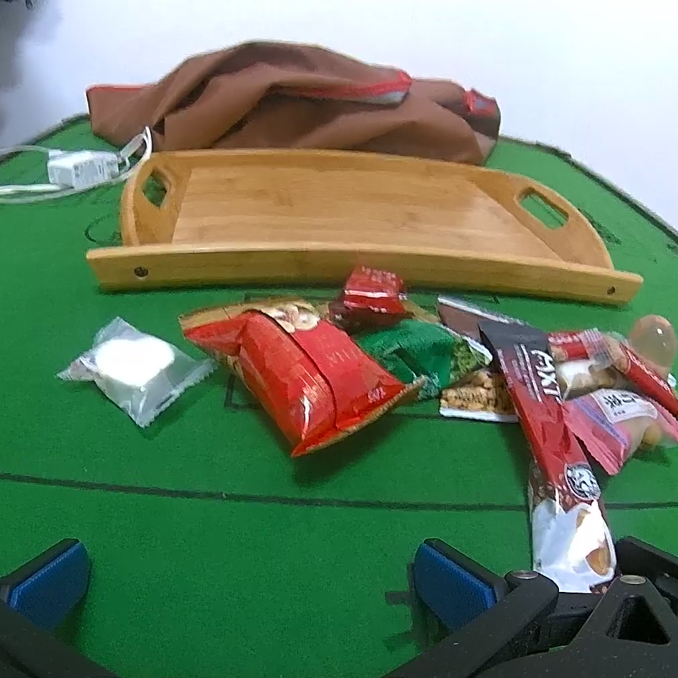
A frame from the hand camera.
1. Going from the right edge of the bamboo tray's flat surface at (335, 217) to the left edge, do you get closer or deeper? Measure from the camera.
Closer.
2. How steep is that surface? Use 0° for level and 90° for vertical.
1°.
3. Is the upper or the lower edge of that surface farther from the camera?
Upper.
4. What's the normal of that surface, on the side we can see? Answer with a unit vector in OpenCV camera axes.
[0.11, -0.83, -0.54]
